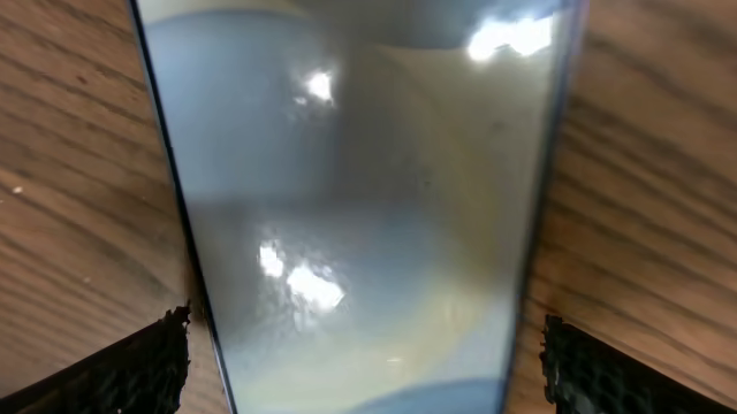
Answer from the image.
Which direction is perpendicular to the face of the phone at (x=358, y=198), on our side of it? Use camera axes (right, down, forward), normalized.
x=-0.01, y=0.39, z=-0.92
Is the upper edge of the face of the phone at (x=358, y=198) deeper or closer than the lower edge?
Closer.
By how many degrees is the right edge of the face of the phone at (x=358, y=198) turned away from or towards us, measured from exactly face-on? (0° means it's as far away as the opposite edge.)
2 degrees towards.
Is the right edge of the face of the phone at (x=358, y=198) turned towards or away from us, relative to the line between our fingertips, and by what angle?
0 degrees.
